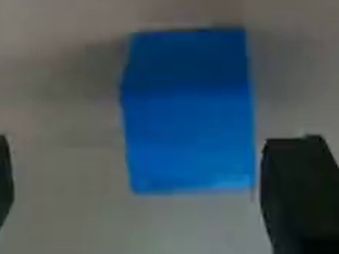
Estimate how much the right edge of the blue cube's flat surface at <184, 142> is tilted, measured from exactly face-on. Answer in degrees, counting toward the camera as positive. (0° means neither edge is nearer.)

2

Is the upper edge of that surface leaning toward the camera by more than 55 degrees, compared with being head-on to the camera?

No

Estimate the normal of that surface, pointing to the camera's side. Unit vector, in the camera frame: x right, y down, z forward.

[-0.06, 0.56, -0.83]

